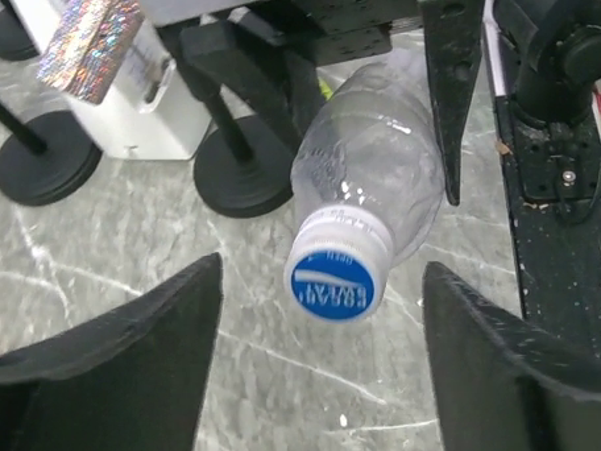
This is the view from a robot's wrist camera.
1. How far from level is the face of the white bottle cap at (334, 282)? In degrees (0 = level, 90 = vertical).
54 degrees.
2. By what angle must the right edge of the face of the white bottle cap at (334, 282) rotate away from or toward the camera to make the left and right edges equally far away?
Turn it away from the camera by 13 degrees.
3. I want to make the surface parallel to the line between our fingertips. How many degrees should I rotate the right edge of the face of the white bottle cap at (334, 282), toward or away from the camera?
Turn it away from the camera by 9 degrees.
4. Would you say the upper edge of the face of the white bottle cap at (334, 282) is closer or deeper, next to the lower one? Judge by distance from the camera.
Closer.
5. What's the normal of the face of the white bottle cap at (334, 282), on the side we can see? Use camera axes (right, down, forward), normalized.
(-0.25, 0.45, -0.86)
